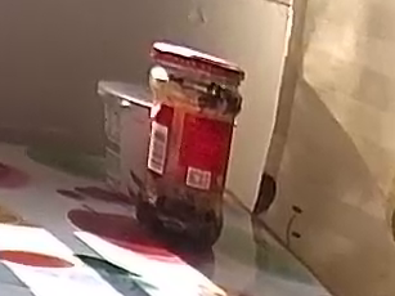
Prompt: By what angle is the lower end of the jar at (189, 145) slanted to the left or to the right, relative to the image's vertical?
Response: 7° left.

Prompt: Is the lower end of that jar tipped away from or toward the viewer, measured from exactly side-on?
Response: Away.

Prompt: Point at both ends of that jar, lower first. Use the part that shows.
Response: (174, 239) and (199, 51)

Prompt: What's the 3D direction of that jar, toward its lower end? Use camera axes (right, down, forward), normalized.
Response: x=-0.22, y=0.97, z=0.15

